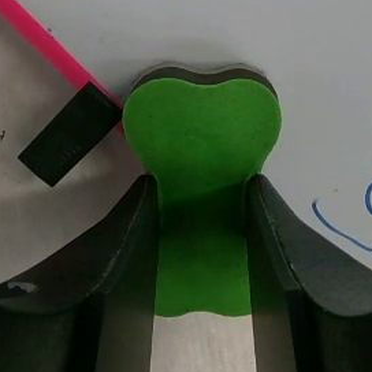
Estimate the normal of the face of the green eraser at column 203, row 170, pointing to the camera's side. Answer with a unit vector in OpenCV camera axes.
[-0.06, 0.41, -0.91]
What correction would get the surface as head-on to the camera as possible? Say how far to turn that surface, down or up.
turn it 22 degrees up
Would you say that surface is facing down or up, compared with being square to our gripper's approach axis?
up
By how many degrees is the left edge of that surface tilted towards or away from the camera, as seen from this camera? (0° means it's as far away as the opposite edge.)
2 degrees away
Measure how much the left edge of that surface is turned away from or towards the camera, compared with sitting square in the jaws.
1 degree away
